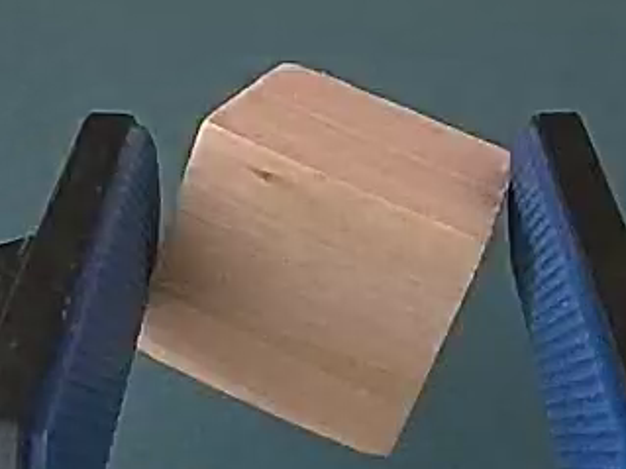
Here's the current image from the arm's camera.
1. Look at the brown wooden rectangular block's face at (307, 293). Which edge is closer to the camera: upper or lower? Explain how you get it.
Normal (right, down, forward): (-0.24, 0.49, -0.84)
Result: upper
